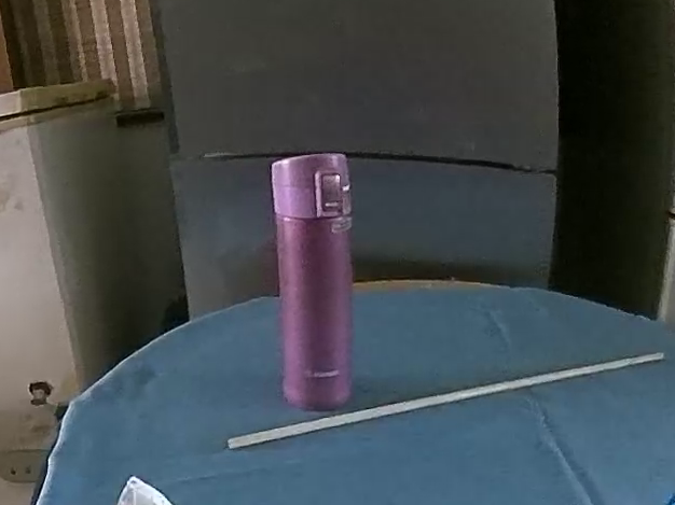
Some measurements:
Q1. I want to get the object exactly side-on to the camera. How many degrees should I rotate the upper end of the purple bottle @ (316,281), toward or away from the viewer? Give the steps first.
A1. Ends: upper (312,153); lower (314,409)
Axis, lower to upper (right, down, forward): (0.02, -0.95, -0.30)
Result: turn it 21 deg away from the viewer

